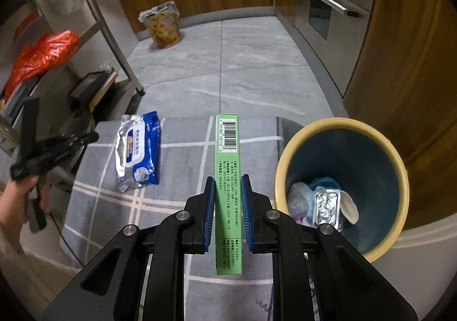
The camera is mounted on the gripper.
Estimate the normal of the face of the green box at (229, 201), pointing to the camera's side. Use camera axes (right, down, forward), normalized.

[0.05, -0.33, -0.94]

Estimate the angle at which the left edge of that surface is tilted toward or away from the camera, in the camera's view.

toward by 3 degrees

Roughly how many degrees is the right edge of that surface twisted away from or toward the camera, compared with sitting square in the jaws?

away by 3 degrees

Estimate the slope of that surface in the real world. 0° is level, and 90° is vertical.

13 degrees

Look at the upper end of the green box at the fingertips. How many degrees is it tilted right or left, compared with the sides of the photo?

left by 1 degree

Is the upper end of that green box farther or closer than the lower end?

farther

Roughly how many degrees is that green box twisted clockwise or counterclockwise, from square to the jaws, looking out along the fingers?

counterclockwise by 1 degree

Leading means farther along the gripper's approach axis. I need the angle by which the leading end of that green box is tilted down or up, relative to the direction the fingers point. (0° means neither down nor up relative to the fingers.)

up by 50 degrees

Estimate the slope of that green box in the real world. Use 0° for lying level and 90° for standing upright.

6 degrees

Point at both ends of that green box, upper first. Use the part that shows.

(227, 114) and (229, 274)

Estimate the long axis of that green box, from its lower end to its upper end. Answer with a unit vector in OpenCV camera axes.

[-0.01, -0.95, 0.32]

